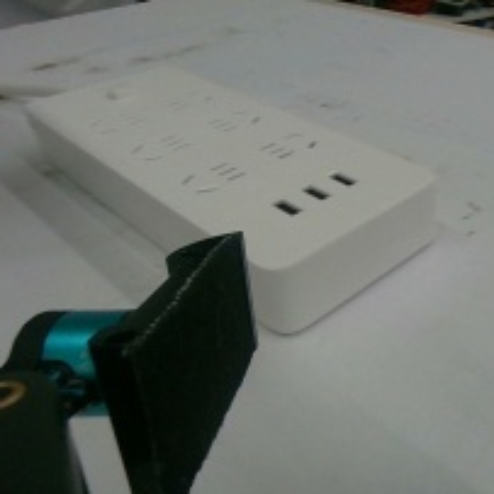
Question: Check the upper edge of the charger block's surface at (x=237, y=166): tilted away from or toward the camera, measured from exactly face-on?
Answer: away from the camera

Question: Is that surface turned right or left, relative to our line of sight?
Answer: left

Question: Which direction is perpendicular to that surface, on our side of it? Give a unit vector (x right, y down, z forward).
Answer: [-0.19, -0.81, -0.56]

